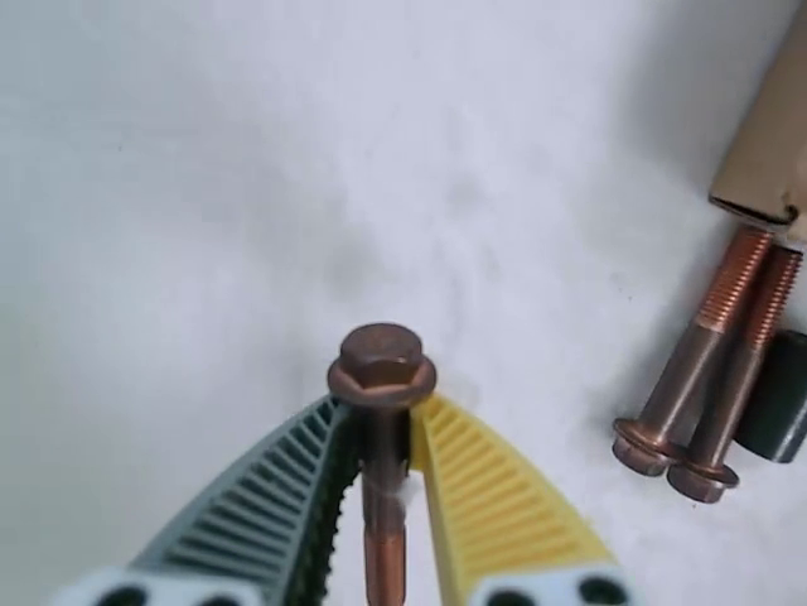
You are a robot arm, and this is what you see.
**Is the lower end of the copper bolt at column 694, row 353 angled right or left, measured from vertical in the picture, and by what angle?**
left by 29°

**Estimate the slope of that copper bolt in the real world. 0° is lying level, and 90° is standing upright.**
4°

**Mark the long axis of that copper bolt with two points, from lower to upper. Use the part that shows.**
column 631, row 469 and column 760, row 230

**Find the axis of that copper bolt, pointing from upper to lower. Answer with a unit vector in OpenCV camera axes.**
(-0.39, 0.90, 0.17)

